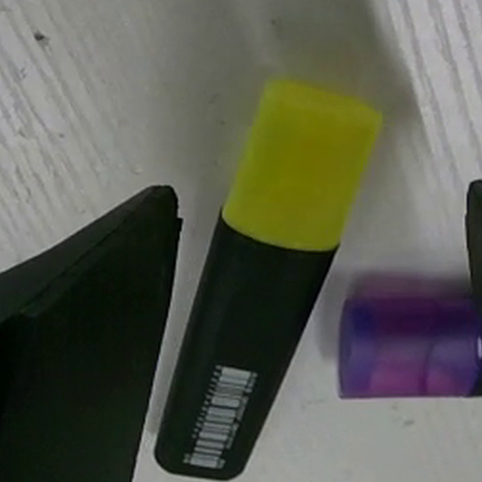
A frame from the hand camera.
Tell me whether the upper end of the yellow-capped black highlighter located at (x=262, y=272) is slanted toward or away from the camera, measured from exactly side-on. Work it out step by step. Ends: upper (x=330, y=90); lower (x=186, y=476)
Axis, lower to upper (right, down, forward): (0.28, -0.81, -0.52)
Result: Toward.
